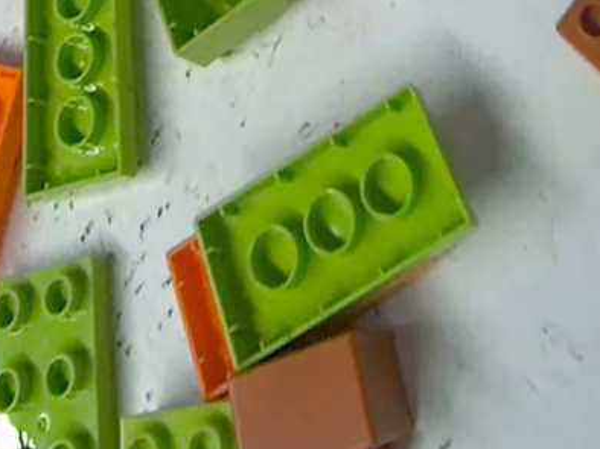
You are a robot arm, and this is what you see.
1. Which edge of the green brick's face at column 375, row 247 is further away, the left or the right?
the left edge
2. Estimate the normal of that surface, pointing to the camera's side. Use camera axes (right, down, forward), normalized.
[-0.37, -0.06, -0.93]
